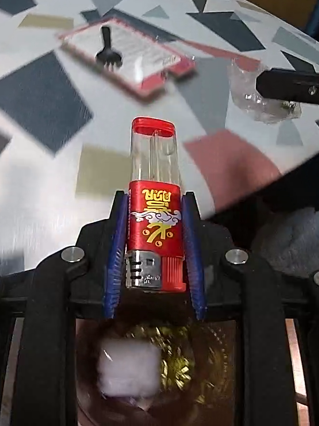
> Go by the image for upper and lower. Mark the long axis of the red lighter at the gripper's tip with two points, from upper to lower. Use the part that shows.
<153, 117> and <155, 292>
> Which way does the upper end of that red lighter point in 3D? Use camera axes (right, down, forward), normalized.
(-0.02, -0.87, 0.49)
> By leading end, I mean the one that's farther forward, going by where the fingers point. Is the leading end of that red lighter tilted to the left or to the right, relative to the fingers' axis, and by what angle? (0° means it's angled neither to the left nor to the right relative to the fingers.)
0°
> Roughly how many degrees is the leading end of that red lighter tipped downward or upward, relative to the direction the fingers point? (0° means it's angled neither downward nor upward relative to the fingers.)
upward by 28°
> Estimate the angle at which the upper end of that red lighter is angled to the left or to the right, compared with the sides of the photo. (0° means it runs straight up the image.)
to the left by 1°
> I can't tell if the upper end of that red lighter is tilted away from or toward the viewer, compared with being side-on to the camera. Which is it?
away from the viewer
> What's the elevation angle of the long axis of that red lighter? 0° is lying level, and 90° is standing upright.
0°
